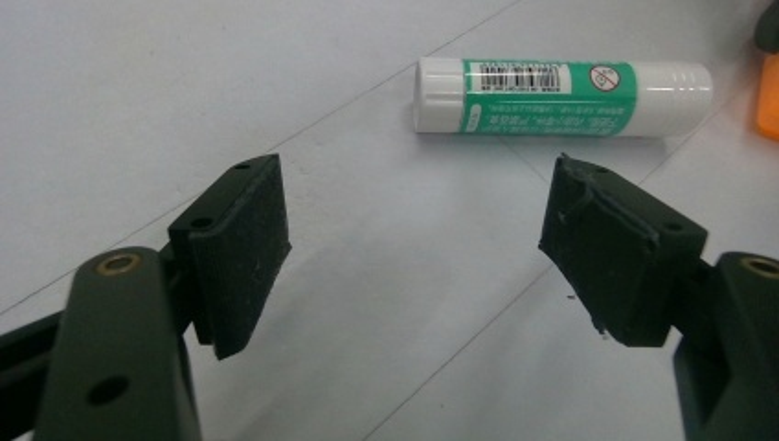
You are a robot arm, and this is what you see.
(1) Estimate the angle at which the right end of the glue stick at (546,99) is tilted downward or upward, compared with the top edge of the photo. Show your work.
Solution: Ends: right (711,99); left (414,99)
Result: 0 degrees
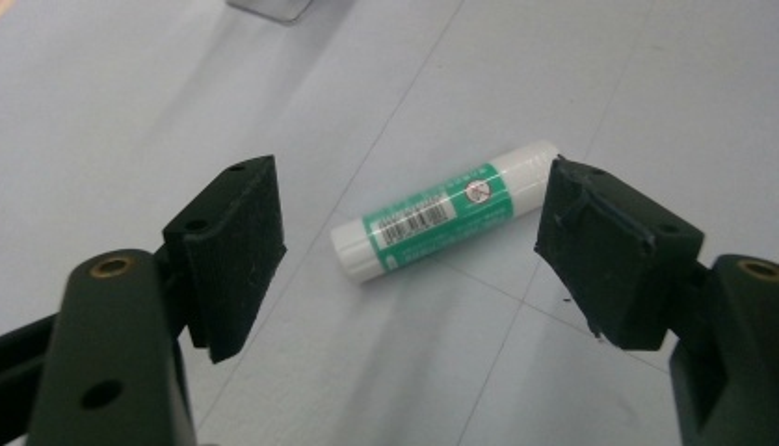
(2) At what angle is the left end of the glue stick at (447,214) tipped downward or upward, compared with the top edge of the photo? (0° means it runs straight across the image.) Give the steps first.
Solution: Ends: left (339,261); right (563,163)
Result: 24 degrees downward
